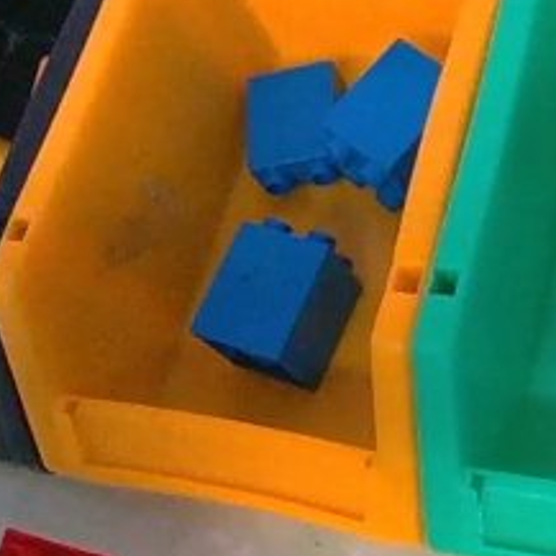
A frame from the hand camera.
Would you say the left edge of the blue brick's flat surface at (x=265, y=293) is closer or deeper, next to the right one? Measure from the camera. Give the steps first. Normal (right, down, forward): x=-0.41, y=-0.39, z=-0.83
Result: Deeper
